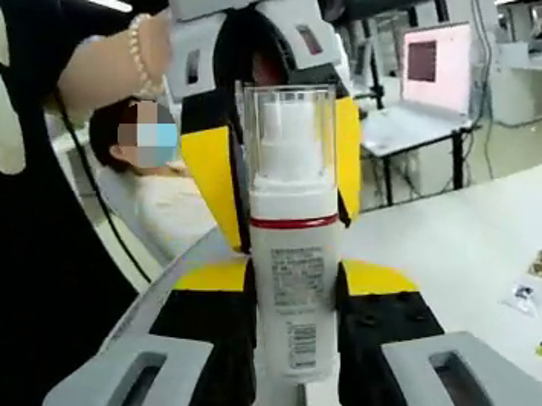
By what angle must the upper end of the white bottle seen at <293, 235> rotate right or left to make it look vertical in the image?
turn it right by 3°
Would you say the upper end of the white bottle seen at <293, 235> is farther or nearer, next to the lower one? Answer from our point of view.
nearer
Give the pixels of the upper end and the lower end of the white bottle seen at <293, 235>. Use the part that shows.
<286, 86> and <301, 382>
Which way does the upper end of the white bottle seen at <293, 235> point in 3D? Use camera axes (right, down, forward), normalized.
x=-0.05, y=-0.99, z=-0.16
